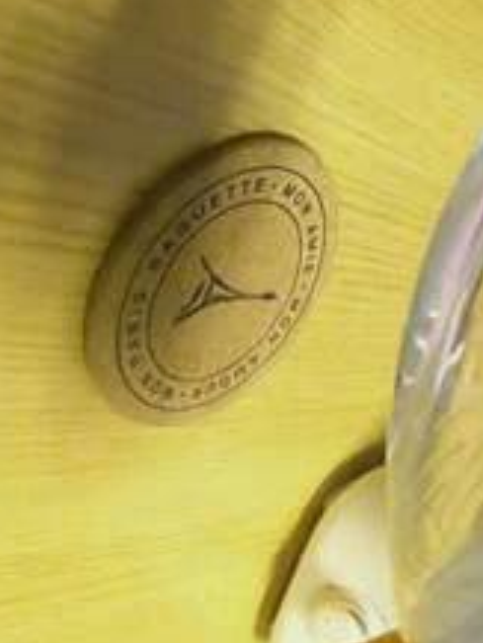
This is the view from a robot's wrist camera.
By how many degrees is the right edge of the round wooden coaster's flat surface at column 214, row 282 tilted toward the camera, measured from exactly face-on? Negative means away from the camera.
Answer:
-48
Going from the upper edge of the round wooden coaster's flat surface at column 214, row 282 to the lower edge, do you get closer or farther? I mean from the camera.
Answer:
farther
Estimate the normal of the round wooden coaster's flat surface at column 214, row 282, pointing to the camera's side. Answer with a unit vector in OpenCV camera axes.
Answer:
[0.72, 0.33, -0.61]
